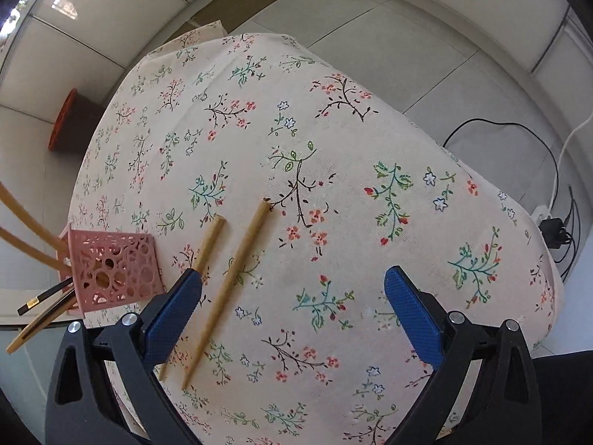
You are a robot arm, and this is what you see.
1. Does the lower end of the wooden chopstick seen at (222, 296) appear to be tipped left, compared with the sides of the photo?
yes
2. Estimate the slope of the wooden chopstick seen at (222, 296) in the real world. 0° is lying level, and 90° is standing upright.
1 degree
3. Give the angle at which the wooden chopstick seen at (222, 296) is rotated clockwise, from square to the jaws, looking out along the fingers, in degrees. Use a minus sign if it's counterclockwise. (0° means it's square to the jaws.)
27
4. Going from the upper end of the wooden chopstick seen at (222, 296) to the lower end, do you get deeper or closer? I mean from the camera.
deeper
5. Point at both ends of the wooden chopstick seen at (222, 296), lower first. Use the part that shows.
(183, 390) and (267, 201)
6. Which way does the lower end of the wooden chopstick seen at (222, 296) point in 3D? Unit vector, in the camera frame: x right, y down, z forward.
(-0.45, 0.89, 0.11)
